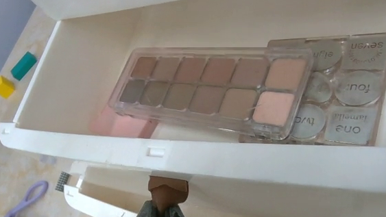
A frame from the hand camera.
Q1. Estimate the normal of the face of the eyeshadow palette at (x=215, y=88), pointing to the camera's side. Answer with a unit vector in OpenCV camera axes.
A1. x=-0.39, y=-0.49, z=-0.78

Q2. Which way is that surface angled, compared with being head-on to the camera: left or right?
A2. left

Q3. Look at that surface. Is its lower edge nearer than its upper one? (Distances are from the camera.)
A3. yes

